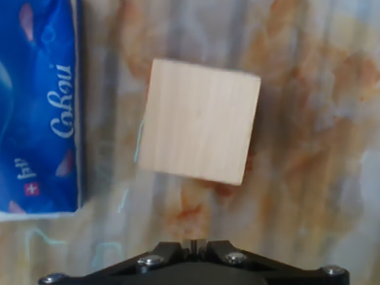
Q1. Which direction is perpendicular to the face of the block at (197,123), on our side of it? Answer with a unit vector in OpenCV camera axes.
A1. [-0.05, 0.18, -0.98]

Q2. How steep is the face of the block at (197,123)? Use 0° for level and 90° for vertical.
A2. 1°

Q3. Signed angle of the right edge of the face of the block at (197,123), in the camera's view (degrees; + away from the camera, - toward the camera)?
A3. -2

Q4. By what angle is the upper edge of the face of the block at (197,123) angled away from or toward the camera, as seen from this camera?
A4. toward by 8°

